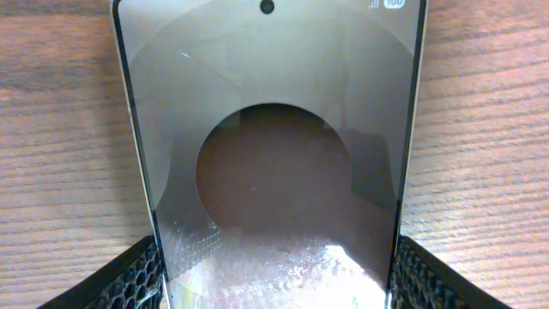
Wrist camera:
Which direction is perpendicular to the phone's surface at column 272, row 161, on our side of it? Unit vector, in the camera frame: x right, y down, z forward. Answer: x=0.02, y=0.31, z=-0.95
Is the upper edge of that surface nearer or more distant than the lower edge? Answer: nearer
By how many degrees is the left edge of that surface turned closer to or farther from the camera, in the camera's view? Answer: closer by 1°
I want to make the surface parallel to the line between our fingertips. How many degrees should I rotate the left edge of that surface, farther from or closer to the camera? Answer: turn it farther from the camera by 2°
